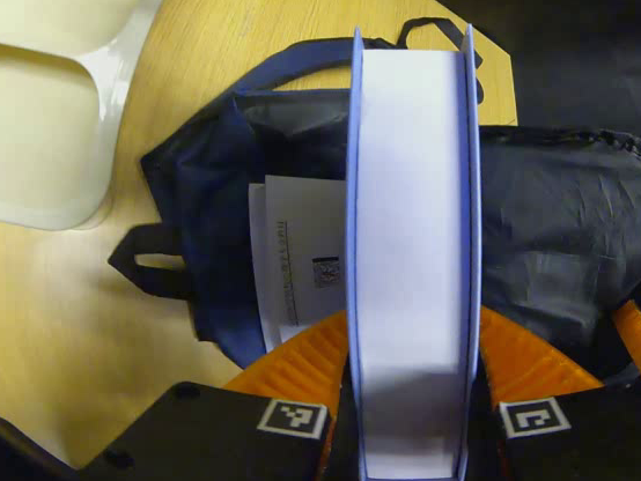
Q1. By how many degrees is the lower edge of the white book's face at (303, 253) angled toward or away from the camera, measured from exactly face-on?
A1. 5 deg away

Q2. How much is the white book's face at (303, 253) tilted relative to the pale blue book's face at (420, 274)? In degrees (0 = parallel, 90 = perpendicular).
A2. 39 deg

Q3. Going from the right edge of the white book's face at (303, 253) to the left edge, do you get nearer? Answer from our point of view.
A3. Yes

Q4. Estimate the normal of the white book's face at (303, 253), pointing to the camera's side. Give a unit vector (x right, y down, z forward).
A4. [0.47, 0.05, -0.88]

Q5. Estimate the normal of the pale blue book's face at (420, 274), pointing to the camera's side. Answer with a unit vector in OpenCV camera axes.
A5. [-0.20, 0.04, -0.98]

